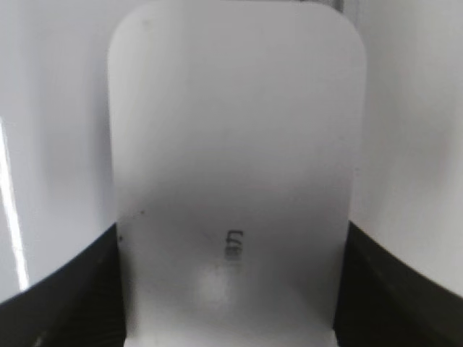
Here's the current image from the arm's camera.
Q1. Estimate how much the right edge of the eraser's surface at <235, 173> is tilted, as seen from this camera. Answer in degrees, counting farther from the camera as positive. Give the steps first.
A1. Normal (right, down, forward): x=0.02, y=0.24, z=-0.97
Result: 2

